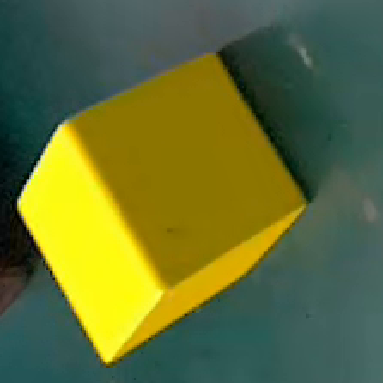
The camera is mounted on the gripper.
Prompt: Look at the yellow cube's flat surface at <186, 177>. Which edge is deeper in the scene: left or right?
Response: right

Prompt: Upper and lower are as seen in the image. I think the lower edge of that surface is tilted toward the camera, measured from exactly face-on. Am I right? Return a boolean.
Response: true

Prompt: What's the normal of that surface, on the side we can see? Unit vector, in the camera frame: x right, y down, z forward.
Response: (0.31, -0.35, -0.89)

